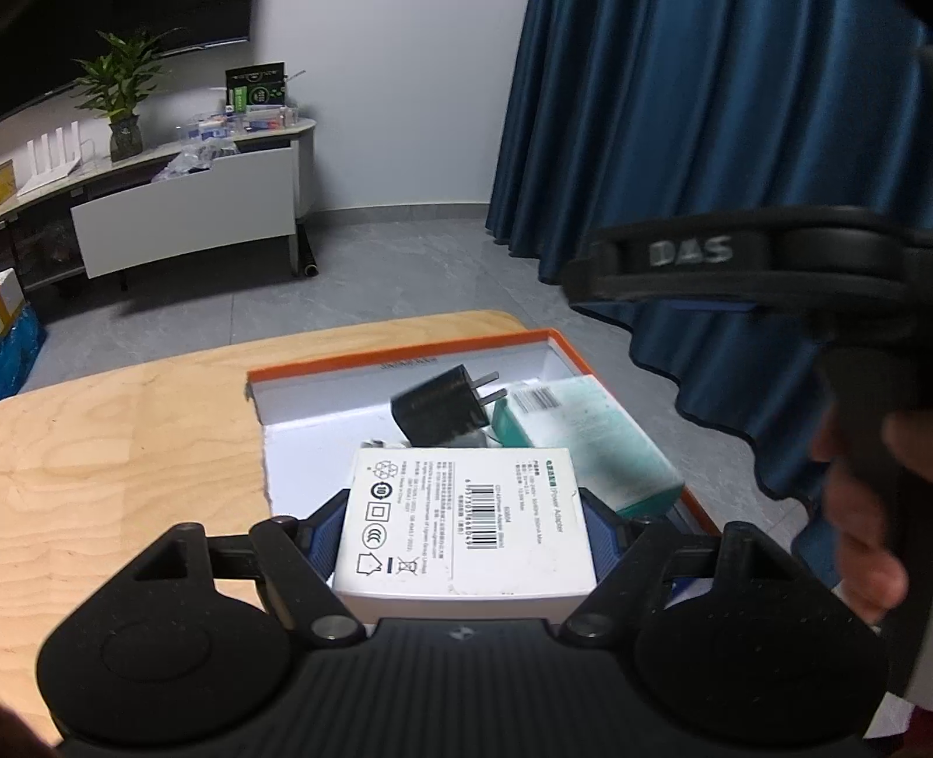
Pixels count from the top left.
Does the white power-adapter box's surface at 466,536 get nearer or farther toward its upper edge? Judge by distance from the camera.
farther
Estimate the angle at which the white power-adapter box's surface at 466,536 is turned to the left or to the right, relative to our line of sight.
left by 1 deg
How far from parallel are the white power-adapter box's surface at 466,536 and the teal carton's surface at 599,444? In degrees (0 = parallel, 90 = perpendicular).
7 deg
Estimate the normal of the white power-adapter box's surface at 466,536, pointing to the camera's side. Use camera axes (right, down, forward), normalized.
[-0.01, -0.80, -0.60]
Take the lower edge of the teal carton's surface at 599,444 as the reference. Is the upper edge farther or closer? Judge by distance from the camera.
farther
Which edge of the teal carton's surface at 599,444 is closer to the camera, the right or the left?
left
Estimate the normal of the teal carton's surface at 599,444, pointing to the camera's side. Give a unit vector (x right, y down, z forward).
[0.11, -0.78, -0.61]
